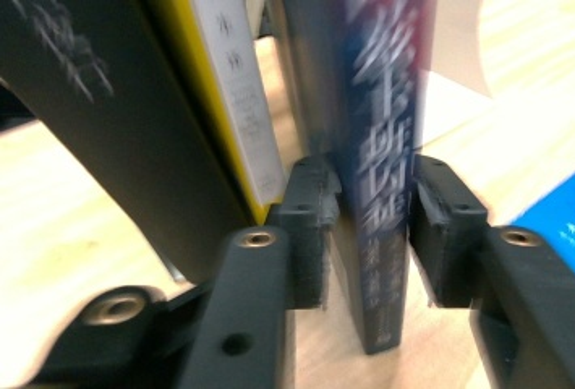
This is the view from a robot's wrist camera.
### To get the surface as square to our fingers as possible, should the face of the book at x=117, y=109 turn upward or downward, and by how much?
Turn it upward by 26 degrees

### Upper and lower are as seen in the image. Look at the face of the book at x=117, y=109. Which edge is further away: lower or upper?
The lower edge

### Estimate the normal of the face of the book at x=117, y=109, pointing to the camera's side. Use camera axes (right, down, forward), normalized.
[0.40, 0.60, -0.69]

